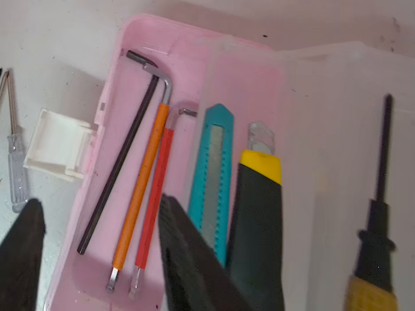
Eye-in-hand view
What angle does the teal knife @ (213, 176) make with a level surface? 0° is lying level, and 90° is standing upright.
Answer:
1°
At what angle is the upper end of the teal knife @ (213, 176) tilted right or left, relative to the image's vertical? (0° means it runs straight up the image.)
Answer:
4° right
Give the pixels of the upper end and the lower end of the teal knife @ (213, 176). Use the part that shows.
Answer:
(217, 103) and (207, 260)
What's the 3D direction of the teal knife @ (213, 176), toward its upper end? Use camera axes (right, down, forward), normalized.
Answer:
(0.13, -0.99, 0.04)
